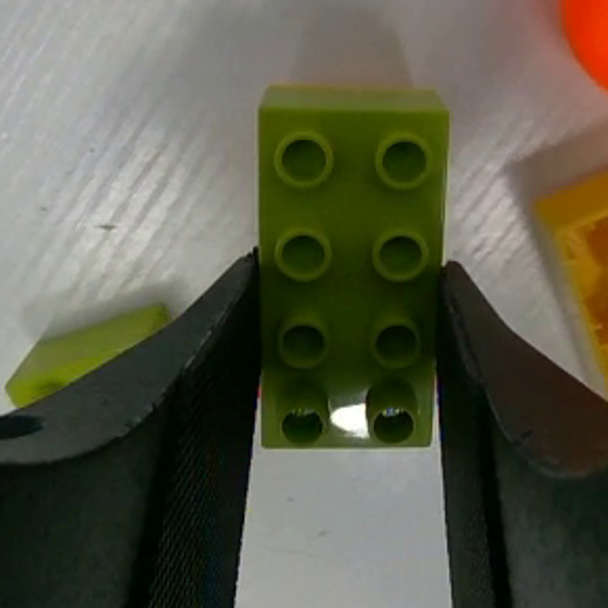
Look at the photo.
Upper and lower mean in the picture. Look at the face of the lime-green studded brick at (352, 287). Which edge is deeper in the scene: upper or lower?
lower
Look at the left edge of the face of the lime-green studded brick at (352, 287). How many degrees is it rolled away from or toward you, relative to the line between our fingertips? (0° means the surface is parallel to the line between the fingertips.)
4 deg toward
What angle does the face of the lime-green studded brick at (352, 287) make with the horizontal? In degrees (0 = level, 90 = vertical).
3 deg
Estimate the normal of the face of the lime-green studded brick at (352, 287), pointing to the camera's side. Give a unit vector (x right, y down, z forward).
x=-0.04, y=0.36, z=-0.93
